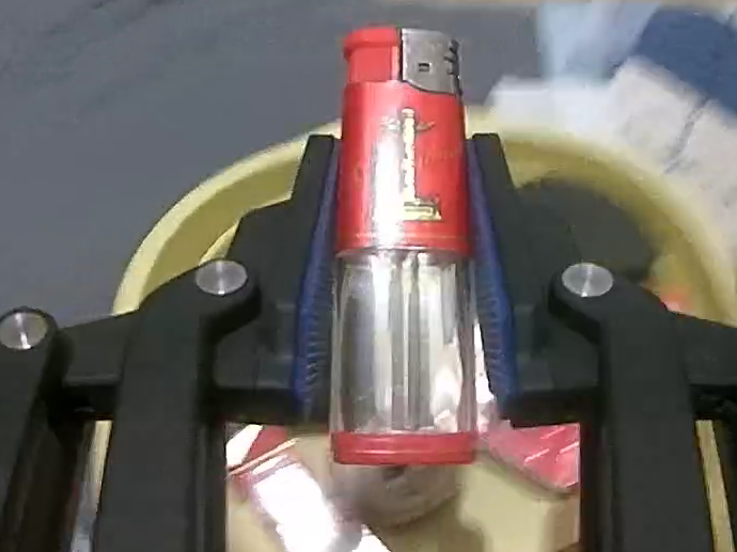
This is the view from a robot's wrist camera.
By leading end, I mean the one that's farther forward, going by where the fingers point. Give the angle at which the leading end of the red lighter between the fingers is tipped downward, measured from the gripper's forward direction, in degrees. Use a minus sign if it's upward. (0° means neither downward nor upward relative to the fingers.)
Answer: -36
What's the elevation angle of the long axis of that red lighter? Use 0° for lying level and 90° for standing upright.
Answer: 17 degrees
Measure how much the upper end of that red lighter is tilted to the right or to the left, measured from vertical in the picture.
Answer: left by 1 degree
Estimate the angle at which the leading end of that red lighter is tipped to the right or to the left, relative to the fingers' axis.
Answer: left by 1 degree
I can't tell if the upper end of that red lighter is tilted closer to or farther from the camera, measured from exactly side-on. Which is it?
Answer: farther
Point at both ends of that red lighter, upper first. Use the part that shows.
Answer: <400, 28> and <407, 465>
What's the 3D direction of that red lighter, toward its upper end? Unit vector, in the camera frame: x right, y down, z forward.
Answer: x=0.01, y=-0.97, z=0.24
